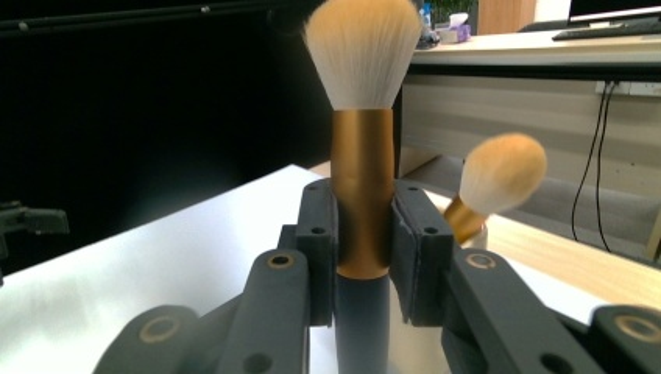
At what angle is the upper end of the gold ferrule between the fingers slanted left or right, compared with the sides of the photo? left by 2 deg
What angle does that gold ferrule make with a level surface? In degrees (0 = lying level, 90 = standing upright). 77 deg
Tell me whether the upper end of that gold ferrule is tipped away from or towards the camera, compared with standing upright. away
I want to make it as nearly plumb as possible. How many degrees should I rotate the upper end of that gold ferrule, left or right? turn it left by 1 deg
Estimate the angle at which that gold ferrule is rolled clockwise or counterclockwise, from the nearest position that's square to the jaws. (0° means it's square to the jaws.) counterclockwise by 4 deg
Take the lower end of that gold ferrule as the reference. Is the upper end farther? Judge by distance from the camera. no
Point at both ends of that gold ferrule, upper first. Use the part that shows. (x=361, y=110) and (x=367, y=278)
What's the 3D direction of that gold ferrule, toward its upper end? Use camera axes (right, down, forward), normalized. (-0.07, -0.96, -0.27)
